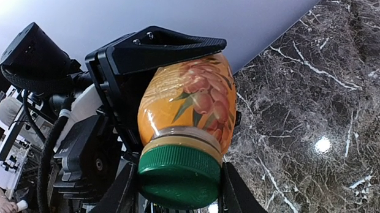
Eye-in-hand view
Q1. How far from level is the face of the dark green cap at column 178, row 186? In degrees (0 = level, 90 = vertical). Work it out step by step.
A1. Normal (right, down, forward): [-0.08, 0.48, -0.87]
Up: [-0.63, -0.50, -0.59]
Result: 70°

